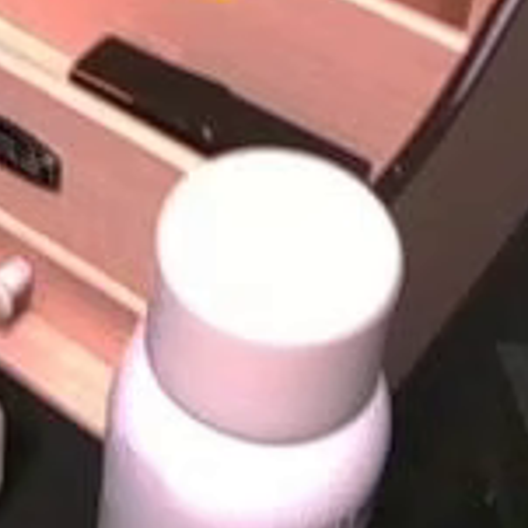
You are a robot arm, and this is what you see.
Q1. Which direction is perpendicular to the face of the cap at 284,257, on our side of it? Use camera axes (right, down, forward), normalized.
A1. (0.15, -0.58, -0.80)

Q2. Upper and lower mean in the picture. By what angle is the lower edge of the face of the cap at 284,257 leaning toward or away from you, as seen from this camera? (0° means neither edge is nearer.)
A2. Toward by 36 deg

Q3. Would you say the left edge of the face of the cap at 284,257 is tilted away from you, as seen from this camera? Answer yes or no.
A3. No

